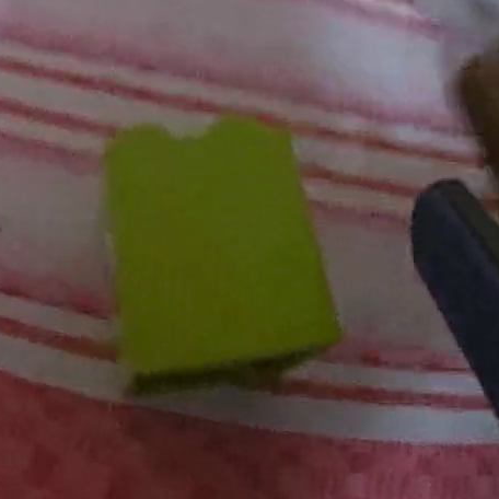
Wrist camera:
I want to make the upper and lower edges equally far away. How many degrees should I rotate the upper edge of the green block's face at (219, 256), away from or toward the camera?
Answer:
turn it 17° toward the camera
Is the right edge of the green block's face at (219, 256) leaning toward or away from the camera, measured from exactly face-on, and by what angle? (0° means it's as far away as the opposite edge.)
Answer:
9° away
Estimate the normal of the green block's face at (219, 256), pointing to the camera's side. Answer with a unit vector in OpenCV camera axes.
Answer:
x=0.19, y=-0.30, z=-0.93
